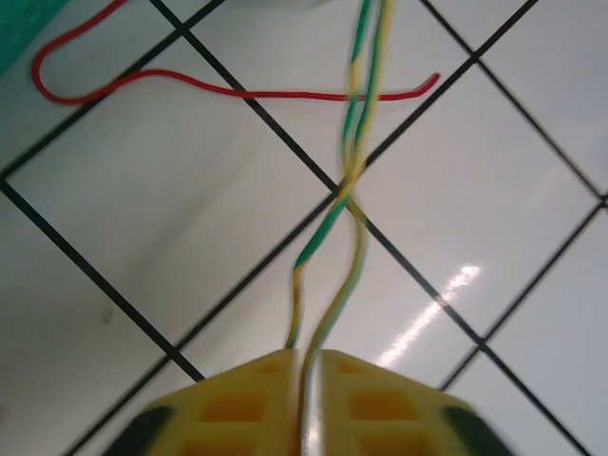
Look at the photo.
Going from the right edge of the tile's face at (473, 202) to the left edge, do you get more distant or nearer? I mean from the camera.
Nearer
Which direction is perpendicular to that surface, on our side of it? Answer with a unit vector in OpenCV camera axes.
x=0.15, y=-0.07, z=-0.99
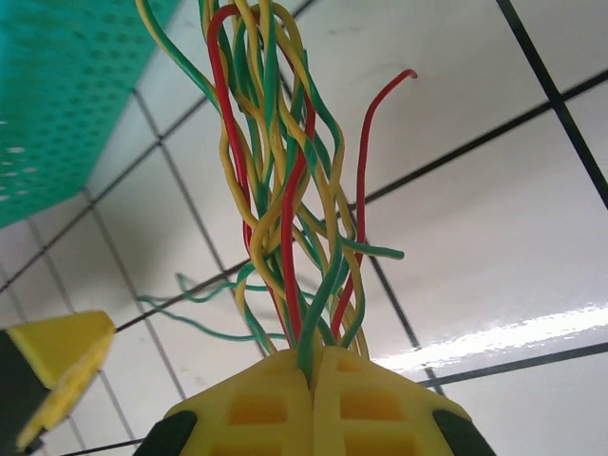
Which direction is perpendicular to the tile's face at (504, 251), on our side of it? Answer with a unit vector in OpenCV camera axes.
x=-0.47, y=0.19, z=-0.86
